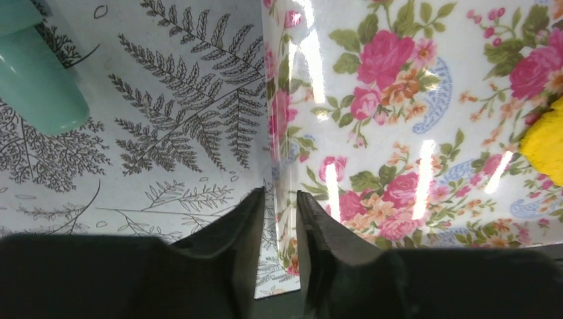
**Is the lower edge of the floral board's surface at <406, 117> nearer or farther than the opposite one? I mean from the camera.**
Farther.

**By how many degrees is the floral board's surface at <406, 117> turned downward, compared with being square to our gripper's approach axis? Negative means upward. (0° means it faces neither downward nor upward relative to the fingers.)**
-14

